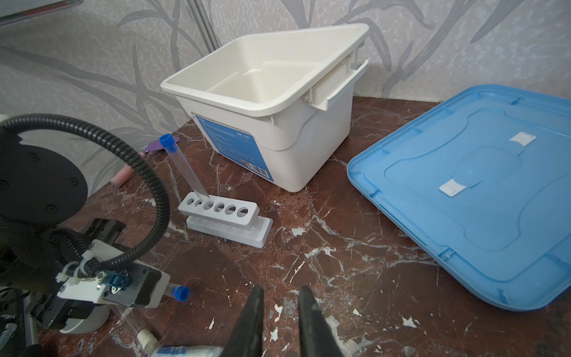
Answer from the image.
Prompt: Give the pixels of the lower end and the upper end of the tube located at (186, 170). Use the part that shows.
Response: (207, 201) and (163, 135)

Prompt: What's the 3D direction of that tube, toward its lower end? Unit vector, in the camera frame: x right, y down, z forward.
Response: x=0.20, y=0.72, z=0.67

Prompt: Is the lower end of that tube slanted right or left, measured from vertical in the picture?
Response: Right.

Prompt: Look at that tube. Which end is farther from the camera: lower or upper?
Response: The lower end.

